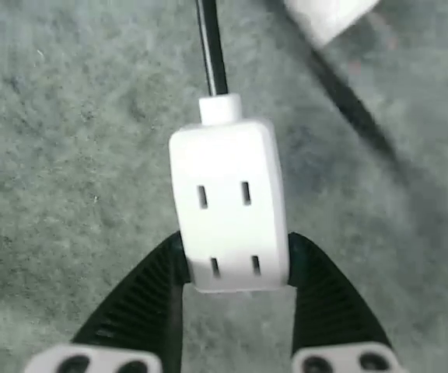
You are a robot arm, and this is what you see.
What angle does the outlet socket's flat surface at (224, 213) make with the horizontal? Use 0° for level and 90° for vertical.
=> 13 deg
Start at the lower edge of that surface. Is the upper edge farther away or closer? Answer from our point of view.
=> Closer
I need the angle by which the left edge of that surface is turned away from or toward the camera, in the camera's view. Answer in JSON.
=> {"direction": "away", "degrees": 7}
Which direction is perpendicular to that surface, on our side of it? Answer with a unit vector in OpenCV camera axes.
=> x=-0.12, y=0.29, z=-0.95
